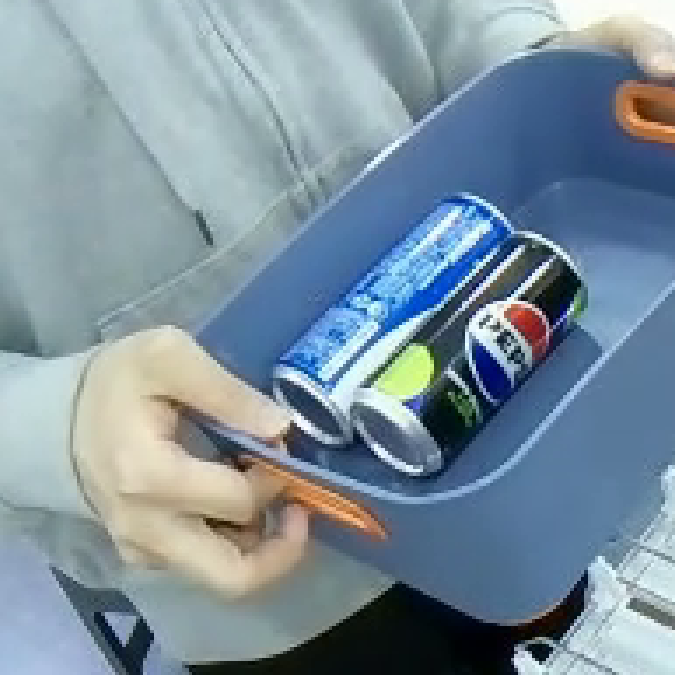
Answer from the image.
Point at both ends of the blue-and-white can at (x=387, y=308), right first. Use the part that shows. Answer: (x=494, y=207) and (x=283, y=412)
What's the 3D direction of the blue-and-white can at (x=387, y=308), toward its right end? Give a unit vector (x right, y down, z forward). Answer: x=0.66, y=-0.66, z=0.36
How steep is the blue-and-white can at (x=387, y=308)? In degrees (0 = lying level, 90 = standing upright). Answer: 0°.
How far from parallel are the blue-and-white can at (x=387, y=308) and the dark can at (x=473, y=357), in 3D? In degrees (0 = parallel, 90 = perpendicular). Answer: 3°.
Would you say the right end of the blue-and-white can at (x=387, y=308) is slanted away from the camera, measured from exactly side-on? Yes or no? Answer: Yes.
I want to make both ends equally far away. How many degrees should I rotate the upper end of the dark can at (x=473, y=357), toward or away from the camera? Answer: Turn it toward the camera by 28°.
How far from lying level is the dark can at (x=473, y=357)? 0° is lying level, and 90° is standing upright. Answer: 2°.
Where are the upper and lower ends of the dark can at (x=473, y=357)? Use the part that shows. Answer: (x=572, y=260) and (x=378, y=456)
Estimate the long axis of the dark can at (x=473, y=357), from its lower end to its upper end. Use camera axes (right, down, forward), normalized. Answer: x=0.65, y=-0.64, z=0.41
